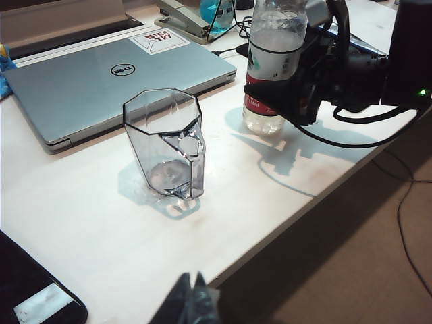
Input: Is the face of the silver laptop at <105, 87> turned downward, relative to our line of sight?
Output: No.
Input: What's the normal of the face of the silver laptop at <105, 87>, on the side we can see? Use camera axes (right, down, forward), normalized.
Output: [0.01, -0.70, -0.71]
